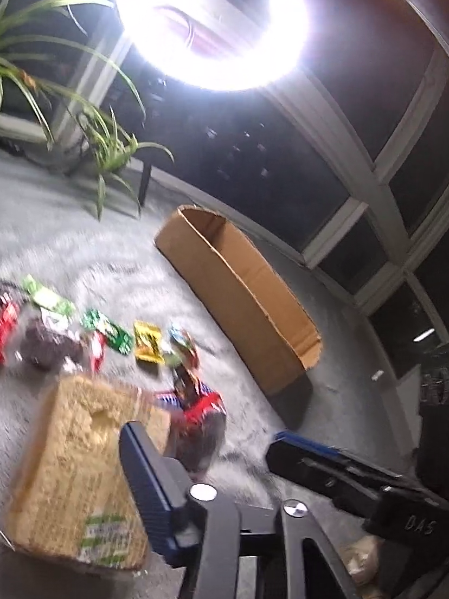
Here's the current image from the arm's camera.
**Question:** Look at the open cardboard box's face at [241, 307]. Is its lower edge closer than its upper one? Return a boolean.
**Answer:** false

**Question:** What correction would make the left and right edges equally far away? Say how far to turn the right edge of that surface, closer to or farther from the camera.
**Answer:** turn it farther from the camera by 27 degrees

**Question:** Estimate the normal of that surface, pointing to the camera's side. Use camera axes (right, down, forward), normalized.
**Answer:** x=-0.49, y=0.22, z=-0.84

